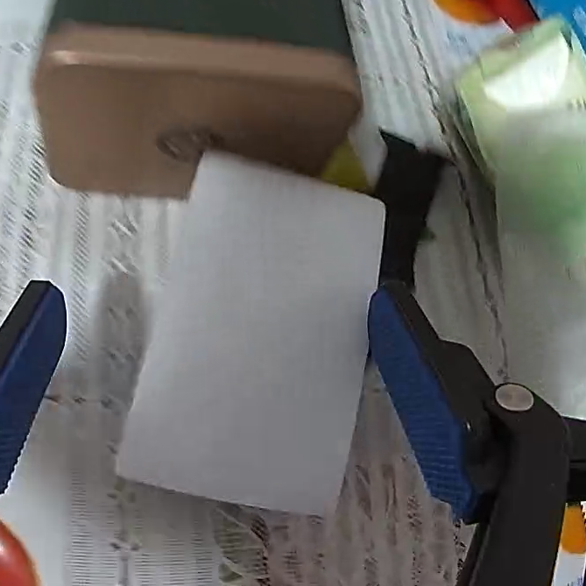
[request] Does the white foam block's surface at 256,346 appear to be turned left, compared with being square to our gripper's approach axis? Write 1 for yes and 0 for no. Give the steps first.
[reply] Normal (right, down, forward): [0.28, -0.23, -0.93]
Fingers: [-0.14, -0.51, 0.85]
Result: 0
